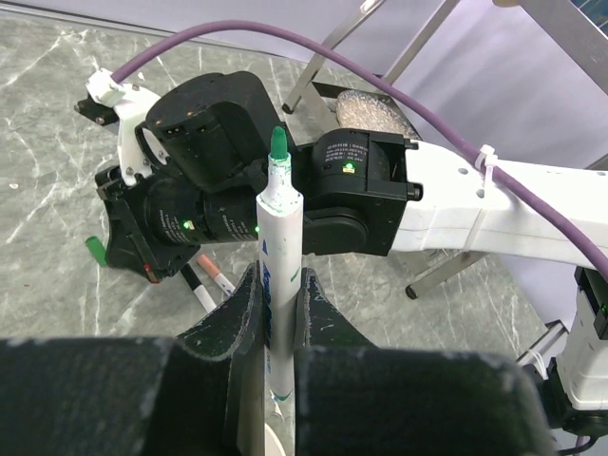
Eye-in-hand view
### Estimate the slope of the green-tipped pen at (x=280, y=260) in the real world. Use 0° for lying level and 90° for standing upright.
55 deg

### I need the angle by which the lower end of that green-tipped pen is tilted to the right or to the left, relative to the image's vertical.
right by 1 deg

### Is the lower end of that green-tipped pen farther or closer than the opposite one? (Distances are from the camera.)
farther

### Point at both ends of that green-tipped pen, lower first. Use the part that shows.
(x=282, y=401) and (x=279, y=127)

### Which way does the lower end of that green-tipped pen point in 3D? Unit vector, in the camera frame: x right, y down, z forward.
x=-0.03, y=0.86, z=0.52

